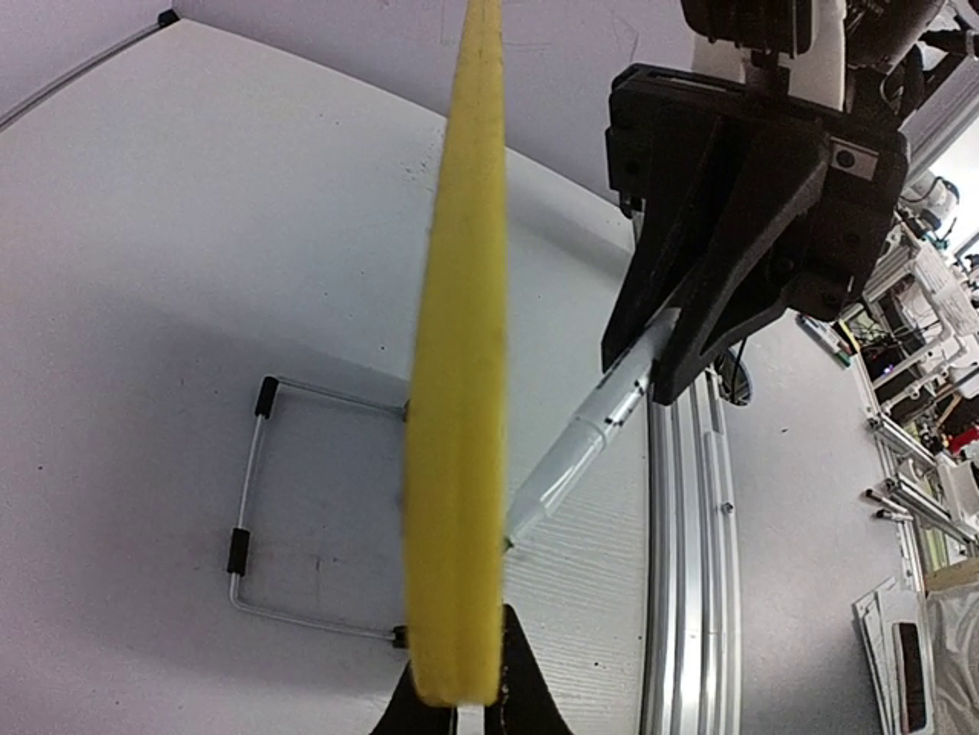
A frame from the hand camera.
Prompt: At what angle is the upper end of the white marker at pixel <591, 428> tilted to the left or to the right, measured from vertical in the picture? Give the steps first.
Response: Ends: upper <677, 309>; lower <500, 542>
Result: 37° right

